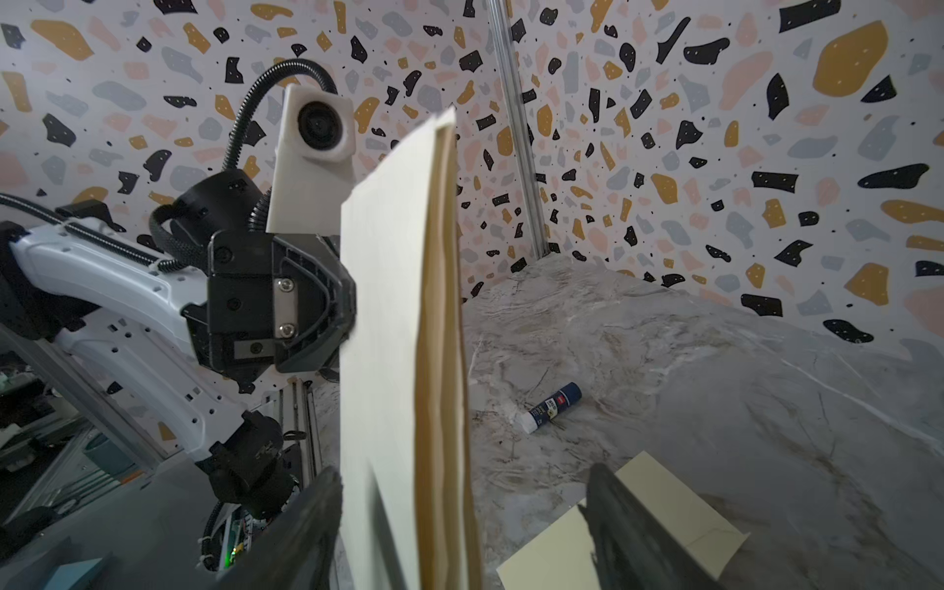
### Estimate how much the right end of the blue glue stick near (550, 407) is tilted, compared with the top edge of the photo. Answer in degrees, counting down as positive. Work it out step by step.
Ends: right (579, 388); left (521, 426)
Result: -33

